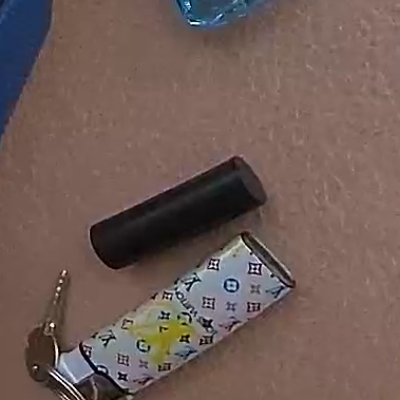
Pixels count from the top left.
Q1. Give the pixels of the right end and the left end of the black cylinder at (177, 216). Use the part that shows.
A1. (256, 175) and (96, 253)

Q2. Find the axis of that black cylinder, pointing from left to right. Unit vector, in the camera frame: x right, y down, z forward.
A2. x=0.83, y=-0.46, z=-0.32

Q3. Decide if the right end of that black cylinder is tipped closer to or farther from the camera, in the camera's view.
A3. closer to the camera

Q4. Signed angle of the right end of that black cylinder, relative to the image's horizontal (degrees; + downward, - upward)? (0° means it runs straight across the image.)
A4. -26

